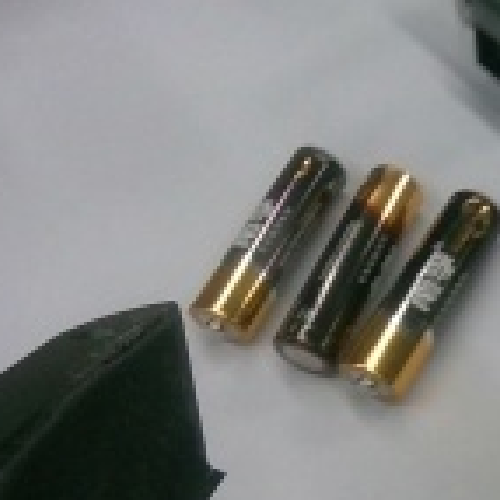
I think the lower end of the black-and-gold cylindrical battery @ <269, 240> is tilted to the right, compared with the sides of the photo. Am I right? No.
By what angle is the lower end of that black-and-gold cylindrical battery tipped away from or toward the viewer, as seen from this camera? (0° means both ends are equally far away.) Toward by 24 degrees.
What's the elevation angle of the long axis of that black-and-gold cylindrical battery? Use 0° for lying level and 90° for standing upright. 2 degrees.
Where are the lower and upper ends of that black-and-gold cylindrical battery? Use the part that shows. <215, 331> and <323, 151>
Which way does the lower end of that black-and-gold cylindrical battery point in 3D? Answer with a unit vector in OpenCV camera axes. x=-0.47, y=0.80, z=-0.38
